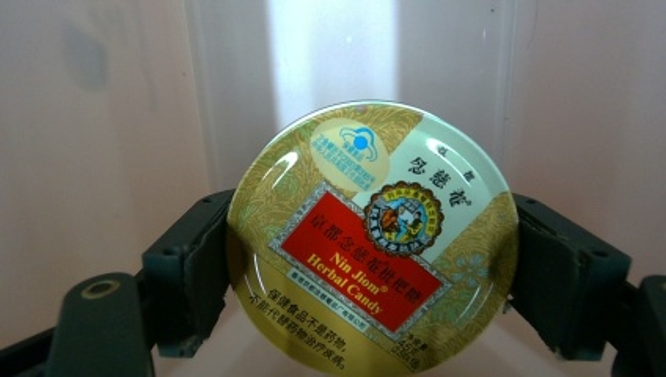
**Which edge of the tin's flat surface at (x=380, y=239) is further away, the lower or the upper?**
The lower edge

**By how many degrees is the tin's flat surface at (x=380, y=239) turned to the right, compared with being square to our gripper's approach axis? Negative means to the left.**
-2

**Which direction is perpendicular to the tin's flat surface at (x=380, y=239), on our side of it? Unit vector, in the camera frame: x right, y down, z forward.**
[-0.03, 0.19, -0.98]

